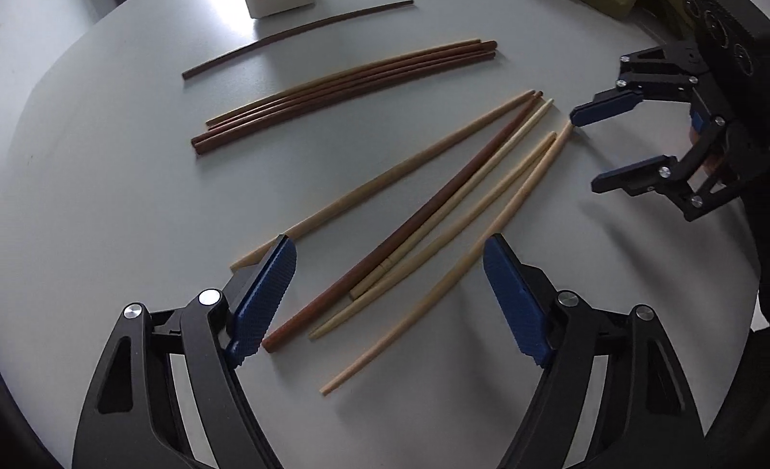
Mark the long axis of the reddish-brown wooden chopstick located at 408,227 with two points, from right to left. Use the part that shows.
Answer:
542,93 and 264,348
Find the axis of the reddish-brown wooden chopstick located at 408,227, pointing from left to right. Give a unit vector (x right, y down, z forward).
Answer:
[0.72, -0.64, 0.25]
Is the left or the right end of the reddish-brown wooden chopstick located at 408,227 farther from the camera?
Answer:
Right
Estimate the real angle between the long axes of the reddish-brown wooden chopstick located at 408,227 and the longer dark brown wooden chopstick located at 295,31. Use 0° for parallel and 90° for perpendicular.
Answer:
13°
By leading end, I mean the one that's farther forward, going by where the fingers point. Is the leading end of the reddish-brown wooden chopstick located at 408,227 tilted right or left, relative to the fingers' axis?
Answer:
Right
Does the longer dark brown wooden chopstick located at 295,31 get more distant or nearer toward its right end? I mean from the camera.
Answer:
More distant
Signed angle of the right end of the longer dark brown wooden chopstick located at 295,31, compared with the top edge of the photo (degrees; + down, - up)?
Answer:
-18
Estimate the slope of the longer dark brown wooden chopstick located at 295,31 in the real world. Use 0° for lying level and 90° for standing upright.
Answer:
1°
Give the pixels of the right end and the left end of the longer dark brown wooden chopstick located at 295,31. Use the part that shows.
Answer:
413,2 and 182,77
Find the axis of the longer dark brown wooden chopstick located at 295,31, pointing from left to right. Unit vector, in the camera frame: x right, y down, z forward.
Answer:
[0.86, -0.47, 0.21]
